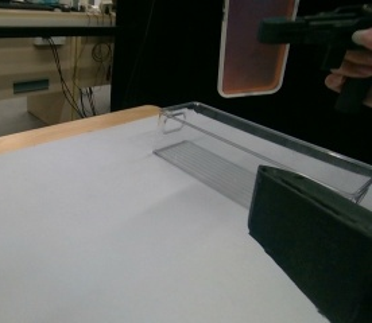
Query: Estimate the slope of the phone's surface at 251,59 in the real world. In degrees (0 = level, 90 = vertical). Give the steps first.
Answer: Normal (right, down, forward): x=0.21, y=0.43, z=-0.88
Up: x=0.22, y=-0.86, z=-0.45
Result: 86 deg.
